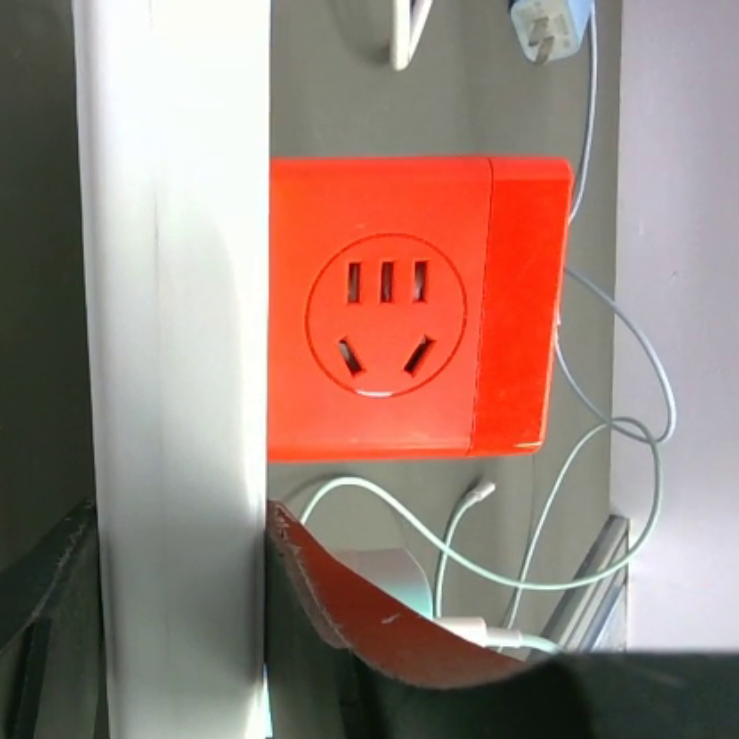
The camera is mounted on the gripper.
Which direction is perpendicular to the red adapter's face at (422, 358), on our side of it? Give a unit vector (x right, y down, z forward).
x=0.29, y=0.16, z=-0.94
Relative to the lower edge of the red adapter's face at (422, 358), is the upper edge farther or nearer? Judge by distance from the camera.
Nearer
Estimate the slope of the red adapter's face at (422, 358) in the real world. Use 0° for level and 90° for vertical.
44 degrees
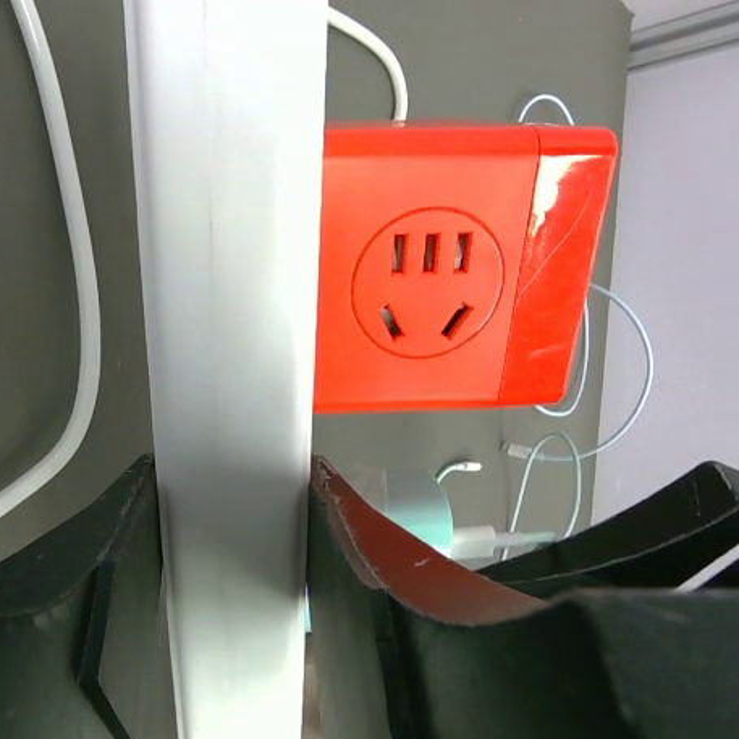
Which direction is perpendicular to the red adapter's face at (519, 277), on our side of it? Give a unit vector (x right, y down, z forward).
x=0.22, y=0.34, z=-0.91
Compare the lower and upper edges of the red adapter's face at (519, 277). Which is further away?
Lower
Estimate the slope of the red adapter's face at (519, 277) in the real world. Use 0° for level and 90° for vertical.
43 degrees
